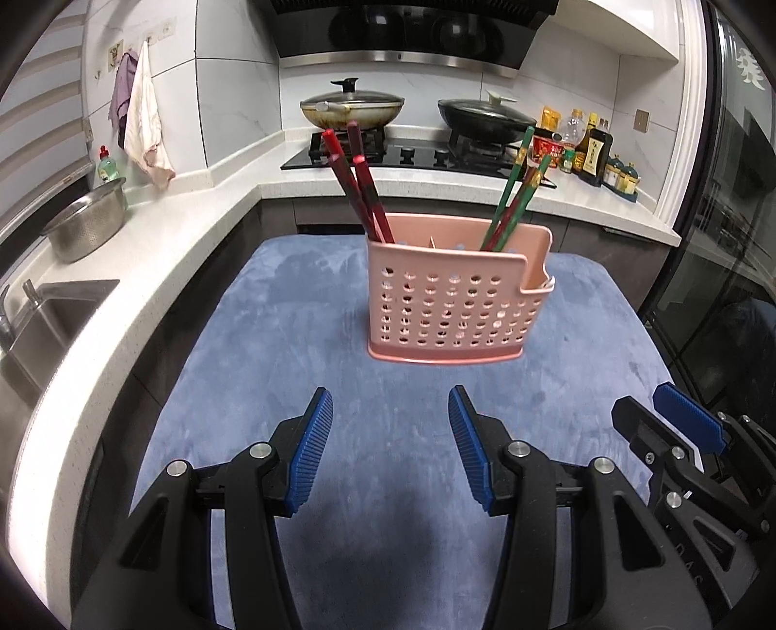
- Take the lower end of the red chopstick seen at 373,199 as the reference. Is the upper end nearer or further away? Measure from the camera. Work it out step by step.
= Ends: upper 355,156; lower 390,244
Axis, lower to upper (right, down, forward): [-0.24, -0.41, -0.88]
Result: Nearer
